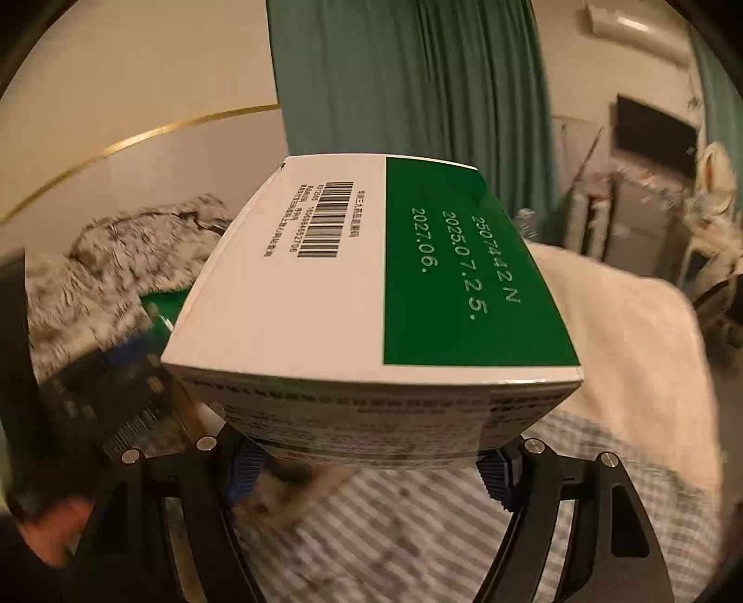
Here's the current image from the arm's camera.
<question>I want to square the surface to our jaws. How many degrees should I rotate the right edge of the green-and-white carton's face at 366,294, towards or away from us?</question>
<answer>0°</answer>
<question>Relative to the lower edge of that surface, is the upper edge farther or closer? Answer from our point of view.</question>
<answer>farther</answer>
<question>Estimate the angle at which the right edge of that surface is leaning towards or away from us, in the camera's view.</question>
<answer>towards by 1°</answer>
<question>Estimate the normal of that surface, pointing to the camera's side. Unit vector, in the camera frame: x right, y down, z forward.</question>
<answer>[0.00, -0.66, -0.76]</answer>
